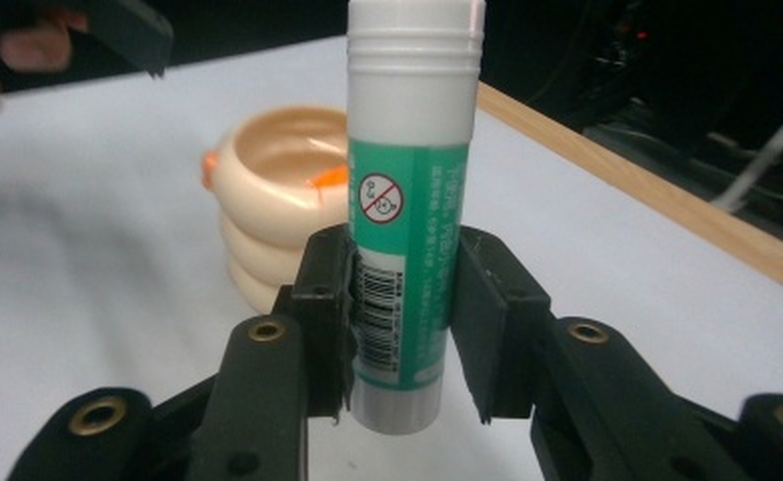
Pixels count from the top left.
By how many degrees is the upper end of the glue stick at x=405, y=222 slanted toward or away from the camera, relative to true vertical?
22° away.
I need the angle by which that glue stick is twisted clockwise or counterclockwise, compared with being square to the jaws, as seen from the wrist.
0°.
